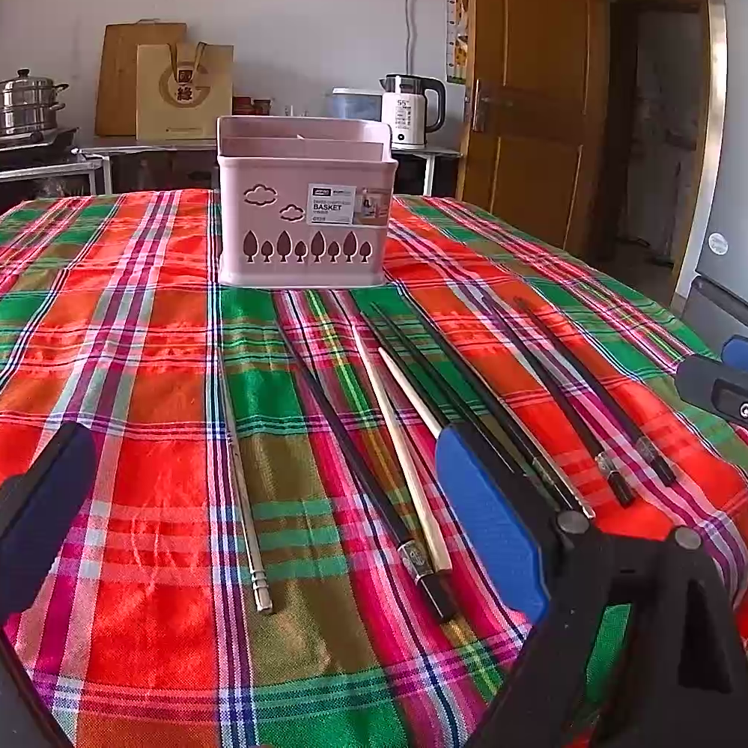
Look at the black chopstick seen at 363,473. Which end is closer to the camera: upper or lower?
Lower.

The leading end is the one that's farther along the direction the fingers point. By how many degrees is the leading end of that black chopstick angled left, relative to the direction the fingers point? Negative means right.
14

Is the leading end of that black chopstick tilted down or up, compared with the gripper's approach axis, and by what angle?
9 degrees up.

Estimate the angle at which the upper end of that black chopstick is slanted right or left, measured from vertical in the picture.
30 degrees left.

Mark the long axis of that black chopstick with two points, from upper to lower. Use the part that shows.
275,322 and 450,619

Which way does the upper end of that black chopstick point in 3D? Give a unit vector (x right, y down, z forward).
[-0.43, -0.54, 0.72]

